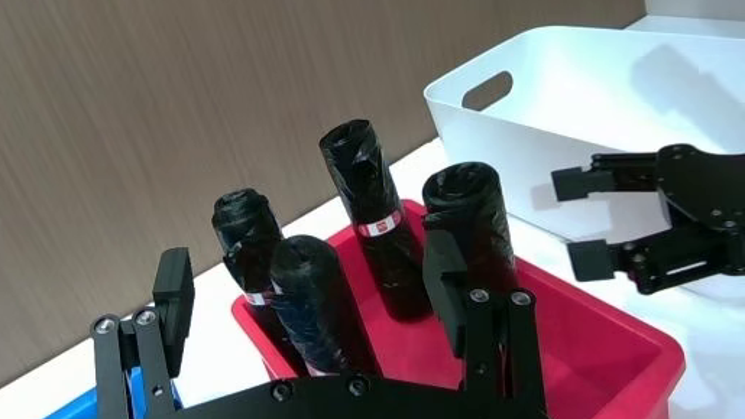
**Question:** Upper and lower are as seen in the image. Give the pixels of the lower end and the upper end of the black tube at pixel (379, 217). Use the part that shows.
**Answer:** (416, 319) and (344, 123)

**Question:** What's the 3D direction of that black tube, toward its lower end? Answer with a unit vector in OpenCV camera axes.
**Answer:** [0.30, 0.84, 0.45]

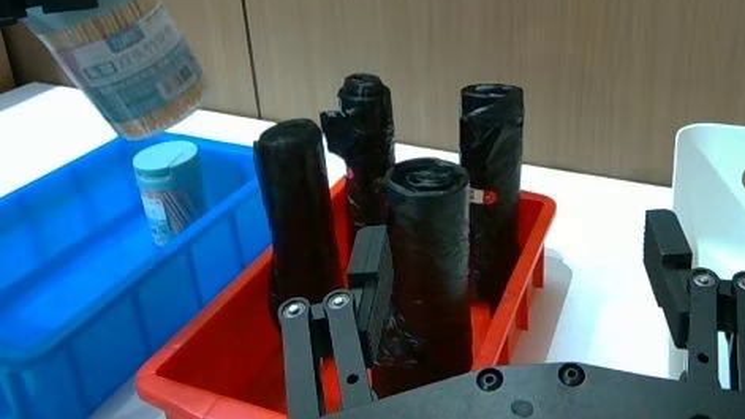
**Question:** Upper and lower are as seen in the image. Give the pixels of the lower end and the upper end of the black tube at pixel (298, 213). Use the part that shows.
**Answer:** (310, 311) and (287, 121)

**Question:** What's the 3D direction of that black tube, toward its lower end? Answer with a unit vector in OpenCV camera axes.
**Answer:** [0.09, 0.86, 0.50]

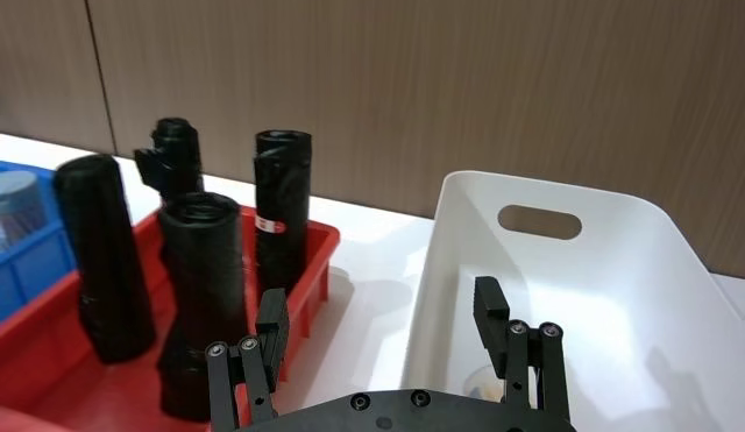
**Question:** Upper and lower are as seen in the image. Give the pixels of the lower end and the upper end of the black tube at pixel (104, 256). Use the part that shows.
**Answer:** (126, 360) and (83, 156)

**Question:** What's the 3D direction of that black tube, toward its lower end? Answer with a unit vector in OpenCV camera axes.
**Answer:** [-0.04, 0.87, 0.49]

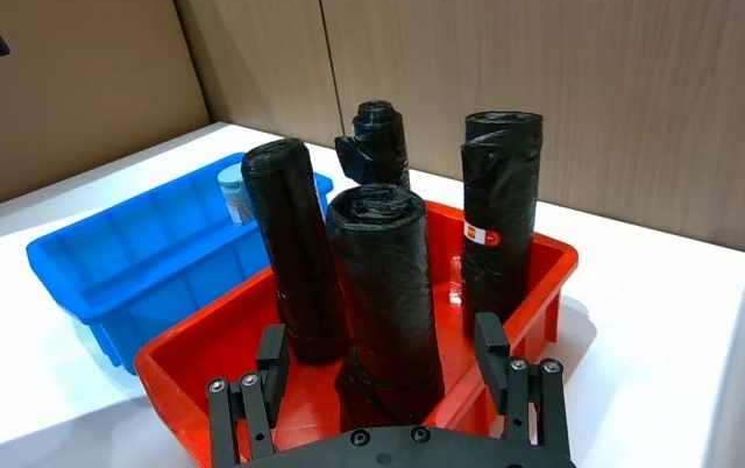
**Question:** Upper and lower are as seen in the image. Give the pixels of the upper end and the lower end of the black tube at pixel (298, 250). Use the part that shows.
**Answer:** (274, 141) and (324, 363)

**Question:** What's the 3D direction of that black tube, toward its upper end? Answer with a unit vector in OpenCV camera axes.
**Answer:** [-0.13, -0.86, -0.49]

